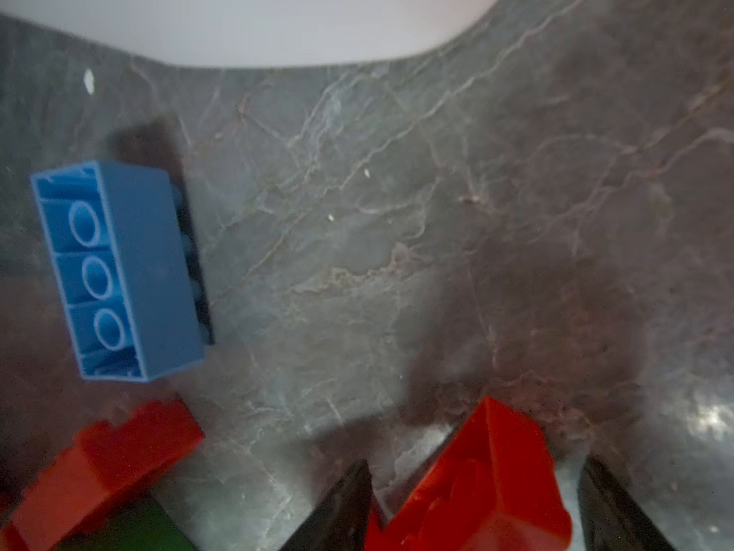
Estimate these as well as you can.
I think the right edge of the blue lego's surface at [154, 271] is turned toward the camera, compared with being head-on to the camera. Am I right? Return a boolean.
False

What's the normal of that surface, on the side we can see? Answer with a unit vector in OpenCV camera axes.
(0.83, -0.06, -0.56)

